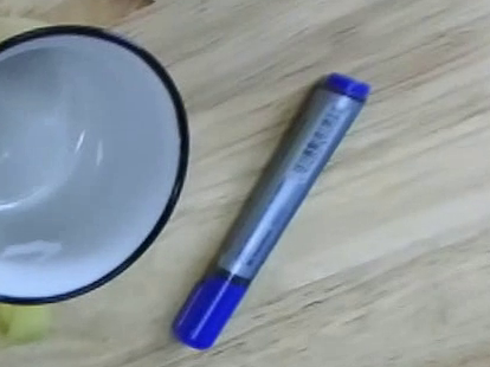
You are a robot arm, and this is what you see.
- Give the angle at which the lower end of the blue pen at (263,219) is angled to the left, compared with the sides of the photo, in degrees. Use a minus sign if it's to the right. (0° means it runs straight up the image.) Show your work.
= Ends: lower (188,345); upper (349,77)
Result: 31
